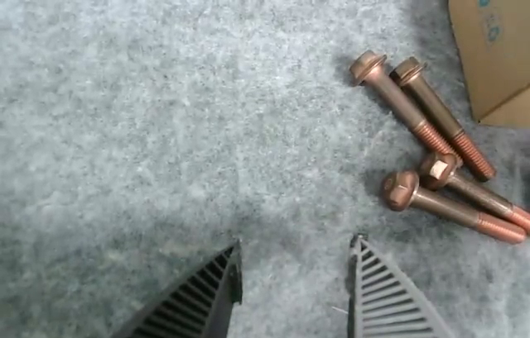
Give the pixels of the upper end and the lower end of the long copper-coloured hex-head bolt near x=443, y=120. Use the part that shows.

x=399, y=64 and x=490, y=178

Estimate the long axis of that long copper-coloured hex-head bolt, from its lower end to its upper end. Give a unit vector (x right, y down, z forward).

[-0.59, -0.80, 0.14]

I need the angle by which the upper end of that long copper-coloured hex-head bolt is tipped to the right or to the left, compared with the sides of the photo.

to the left by 38°

